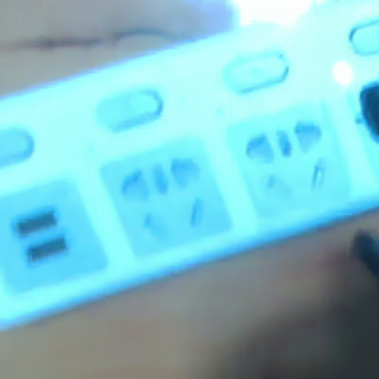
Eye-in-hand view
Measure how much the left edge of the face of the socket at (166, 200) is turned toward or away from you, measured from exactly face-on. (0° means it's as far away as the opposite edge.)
10° away
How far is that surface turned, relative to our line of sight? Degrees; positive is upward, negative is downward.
-8
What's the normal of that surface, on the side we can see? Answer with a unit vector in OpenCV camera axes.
(-0.15, 0.12, -0.98)
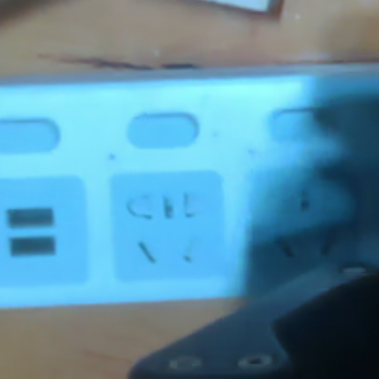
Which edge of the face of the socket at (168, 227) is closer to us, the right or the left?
Right
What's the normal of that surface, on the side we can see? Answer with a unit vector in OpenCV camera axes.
(-0.18, 0.25, -0.95)
